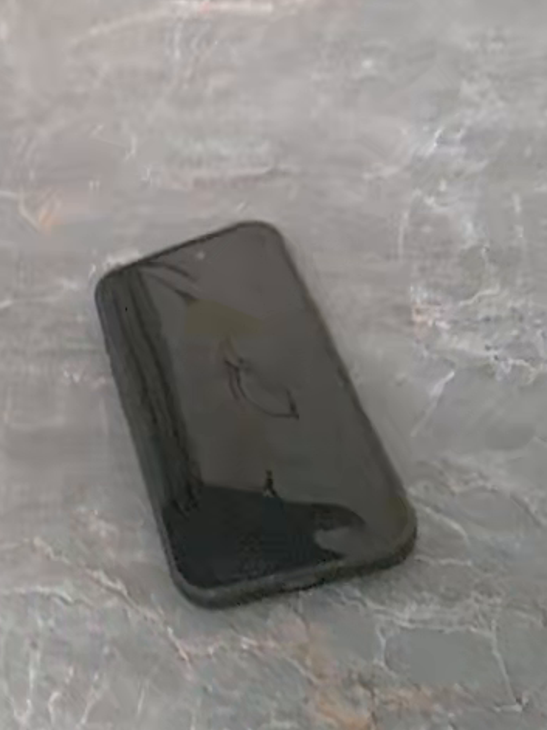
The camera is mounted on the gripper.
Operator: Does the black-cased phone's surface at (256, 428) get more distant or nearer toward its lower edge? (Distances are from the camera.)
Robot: nearer
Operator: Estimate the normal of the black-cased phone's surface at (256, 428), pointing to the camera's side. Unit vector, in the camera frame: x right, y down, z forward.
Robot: [-0.16, -0.63, -0.76]
